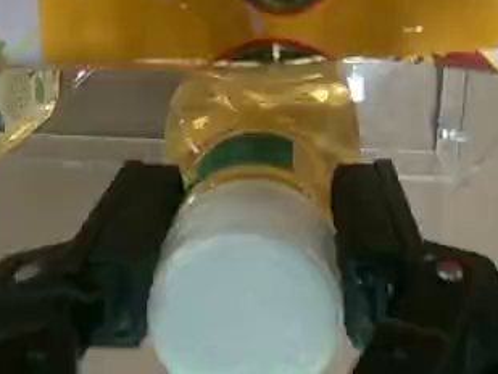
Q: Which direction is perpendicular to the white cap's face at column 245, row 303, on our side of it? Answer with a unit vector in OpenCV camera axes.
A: [-0.03, 0.41, -0.91]
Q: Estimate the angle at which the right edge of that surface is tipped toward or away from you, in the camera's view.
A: toward by 2 degrees
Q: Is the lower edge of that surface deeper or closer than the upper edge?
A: deeper
